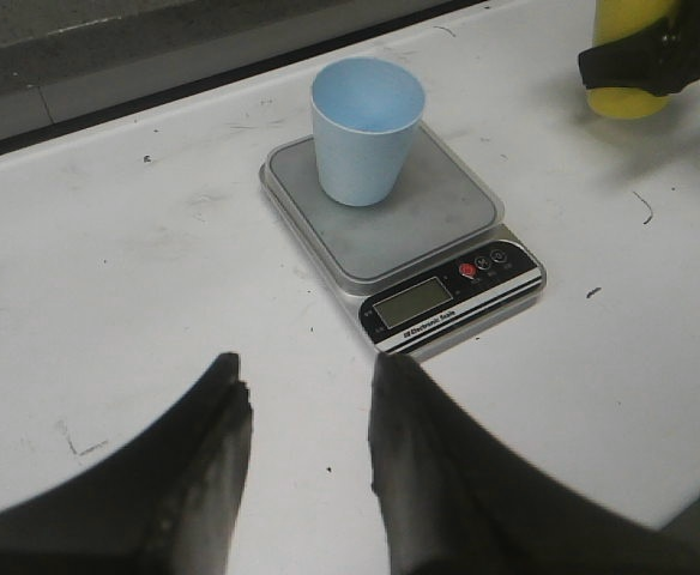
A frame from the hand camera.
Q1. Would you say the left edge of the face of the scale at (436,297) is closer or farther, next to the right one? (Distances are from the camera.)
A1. closer

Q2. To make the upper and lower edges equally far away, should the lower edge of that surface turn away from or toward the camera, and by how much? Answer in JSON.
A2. {"turn": "away", "degrees": 27}

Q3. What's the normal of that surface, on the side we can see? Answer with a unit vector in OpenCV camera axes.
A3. [0.15, -0.44, -0.88]

